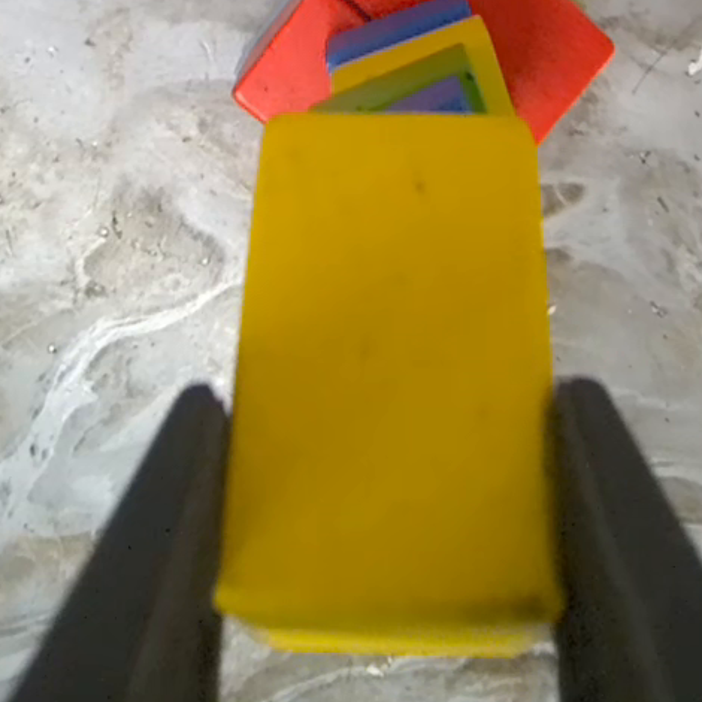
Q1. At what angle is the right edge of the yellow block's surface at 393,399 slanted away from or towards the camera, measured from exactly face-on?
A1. 0°.

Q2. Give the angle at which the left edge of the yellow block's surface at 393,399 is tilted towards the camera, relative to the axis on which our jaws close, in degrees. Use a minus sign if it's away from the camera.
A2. -1

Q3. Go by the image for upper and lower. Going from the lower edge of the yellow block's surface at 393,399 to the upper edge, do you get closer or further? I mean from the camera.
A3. Further.

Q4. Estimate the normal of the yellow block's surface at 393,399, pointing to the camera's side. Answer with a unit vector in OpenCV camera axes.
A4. x=-0.04, y=-0.26, z=-0.97

